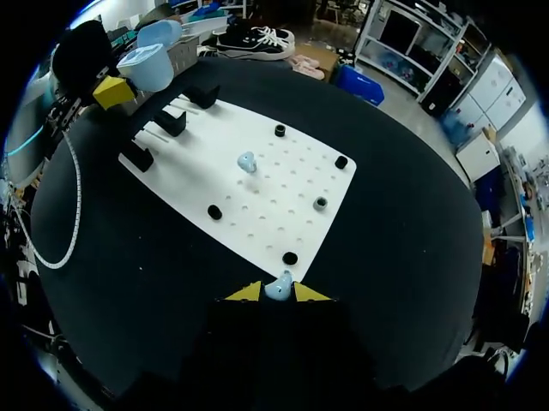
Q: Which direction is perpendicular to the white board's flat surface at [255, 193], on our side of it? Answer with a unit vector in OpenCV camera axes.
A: x=0.06, y=-0.36, z=-0.93
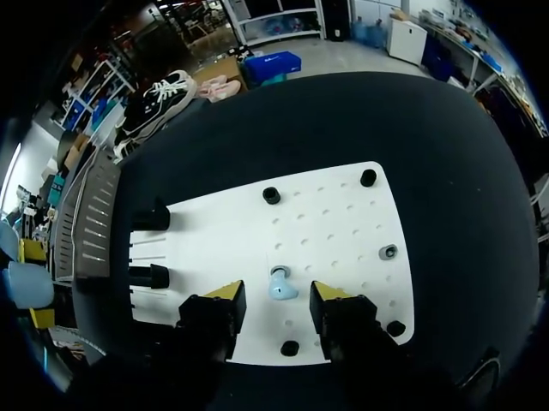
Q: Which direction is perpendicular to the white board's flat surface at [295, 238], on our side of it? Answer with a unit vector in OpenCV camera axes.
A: x=-0.24, y=-0.34, z=-0.91
